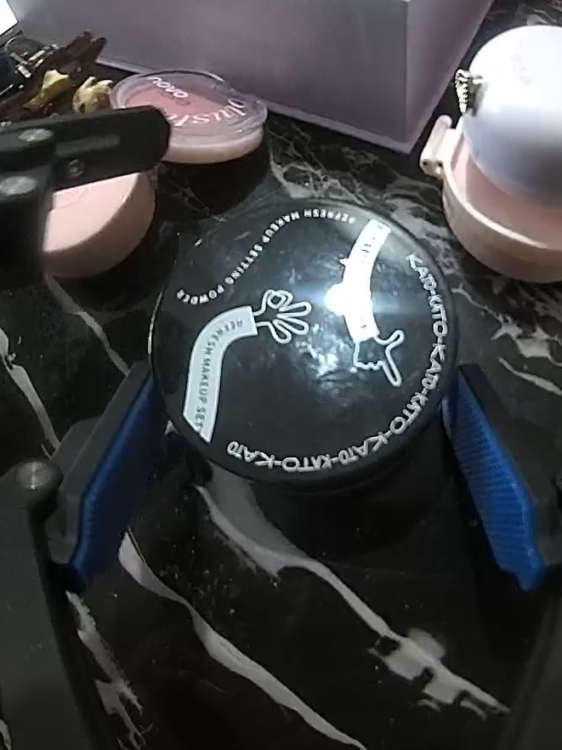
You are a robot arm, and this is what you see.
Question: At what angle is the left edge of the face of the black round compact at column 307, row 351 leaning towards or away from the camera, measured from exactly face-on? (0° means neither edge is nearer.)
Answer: Away by 7 degrees.

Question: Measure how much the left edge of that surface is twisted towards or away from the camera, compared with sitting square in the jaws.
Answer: Away by 7 degrees.

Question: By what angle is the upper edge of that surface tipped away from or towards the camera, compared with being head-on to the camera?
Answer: Away by 21 degrees.

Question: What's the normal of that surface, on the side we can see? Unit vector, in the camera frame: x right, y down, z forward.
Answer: x=-0.16, y=-0.31, z=-0.94

